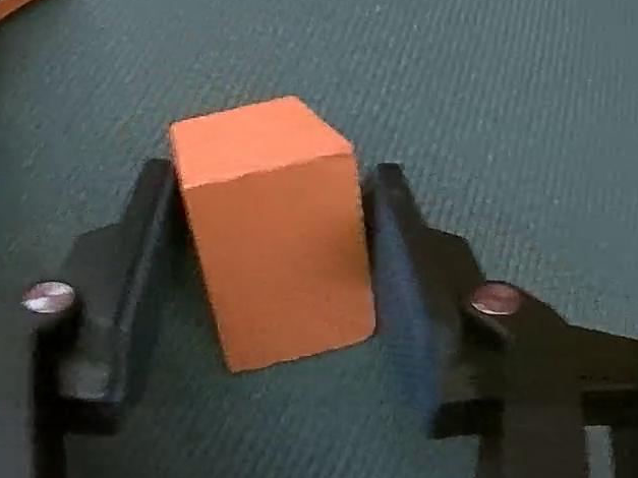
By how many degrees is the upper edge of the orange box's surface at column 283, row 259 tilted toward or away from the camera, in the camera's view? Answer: 23 degrees toward
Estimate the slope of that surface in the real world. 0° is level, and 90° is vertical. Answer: 41 degrees
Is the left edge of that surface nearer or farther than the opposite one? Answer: Nearer
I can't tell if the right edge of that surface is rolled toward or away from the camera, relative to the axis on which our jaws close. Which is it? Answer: Away
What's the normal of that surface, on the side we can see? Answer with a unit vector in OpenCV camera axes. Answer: [0.22, 0.35, -0.91]
